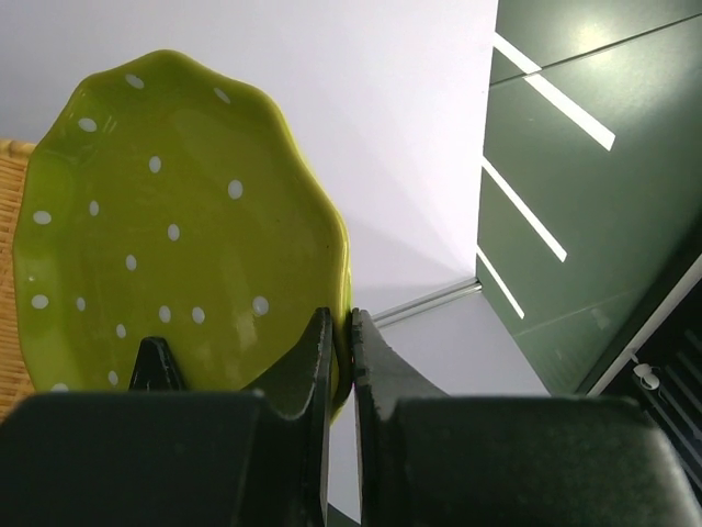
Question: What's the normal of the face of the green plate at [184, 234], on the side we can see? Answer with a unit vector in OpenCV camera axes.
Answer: [-0.44, 0.07, -0.89]

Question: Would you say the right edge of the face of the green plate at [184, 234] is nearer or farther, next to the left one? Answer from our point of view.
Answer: Nearer

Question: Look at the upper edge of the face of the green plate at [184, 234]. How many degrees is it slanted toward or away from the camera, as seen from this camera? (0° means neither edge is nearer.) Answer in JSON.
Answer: {"direction": "toward", "degrees": 2}

